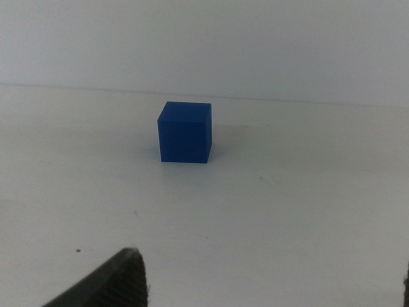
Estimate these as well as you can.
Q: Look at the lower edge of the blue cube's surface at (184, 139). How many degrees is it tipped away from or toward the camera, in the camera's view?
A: 32 degrees away from the camera.
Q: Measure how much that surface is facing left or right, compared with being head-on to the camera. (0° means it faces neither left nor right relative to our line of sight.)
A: 8 degrees left.
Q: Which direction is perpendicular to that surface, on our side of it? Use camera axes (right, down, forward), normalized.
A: [-0.08, 0.55, -0.83]
